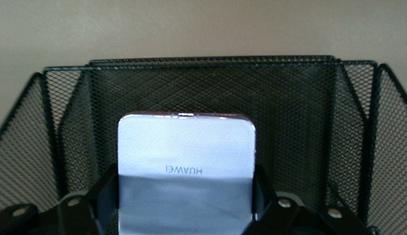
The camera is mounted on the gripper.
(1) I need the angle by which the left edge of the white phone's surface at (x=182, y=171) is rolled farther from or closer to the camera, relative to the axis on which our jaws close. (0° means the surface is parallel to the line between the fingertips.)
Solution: 5° farther
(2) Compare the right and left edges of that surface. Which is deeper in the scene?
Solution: left
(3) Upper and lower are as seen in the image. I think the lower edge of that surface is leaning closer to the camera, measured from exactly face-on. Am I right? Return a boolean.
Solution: false
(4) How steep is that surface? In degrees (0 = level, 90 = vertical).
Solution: 8°
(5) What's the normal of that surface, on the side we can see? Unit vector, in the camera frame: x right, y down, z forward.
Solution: x=-0.08, y=0.16, z=-0.98
